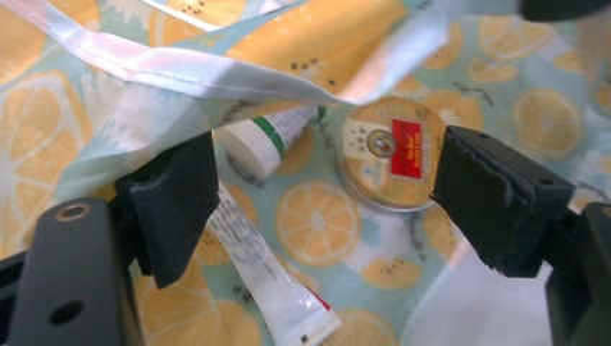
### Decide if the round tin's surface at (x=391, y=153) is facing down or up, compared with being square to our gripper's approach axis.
Up.

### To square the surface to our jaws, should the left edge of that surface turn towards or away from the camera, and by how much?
Turn it 5° away from the camera.

